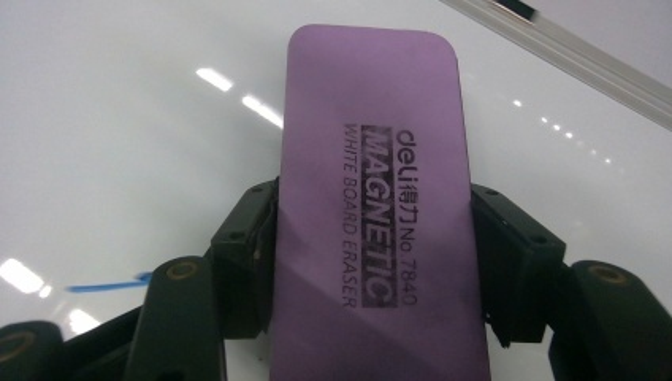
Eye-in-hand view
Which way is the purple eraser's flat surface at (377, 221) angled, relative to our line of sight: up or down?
Up.
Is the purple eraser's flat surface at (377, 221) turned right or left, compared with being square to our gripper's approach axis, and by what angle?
Right by 4 deg.
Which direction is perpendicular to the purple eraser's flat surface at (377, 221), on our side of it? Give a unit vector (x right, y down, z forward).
(0.07, -0.23, -0.97)
